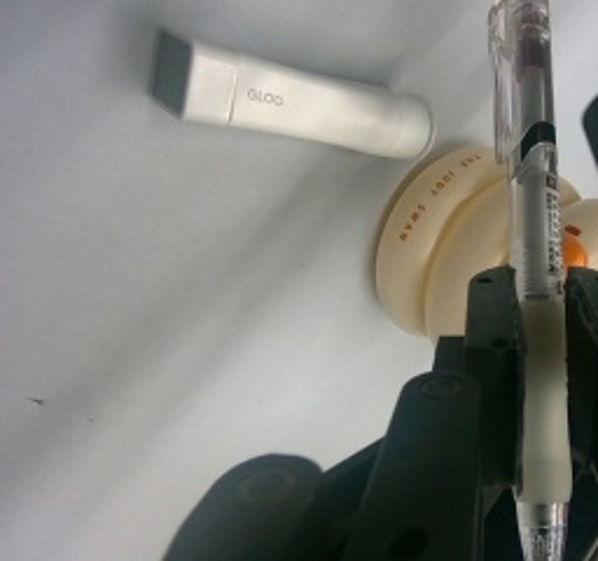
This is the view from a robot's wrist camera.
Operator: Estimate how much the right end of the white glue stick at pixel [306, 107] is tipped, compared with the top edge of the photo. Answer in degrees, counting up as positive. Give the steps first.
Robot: Ends: right [434, 135]; left [151, 73]
Result: -12
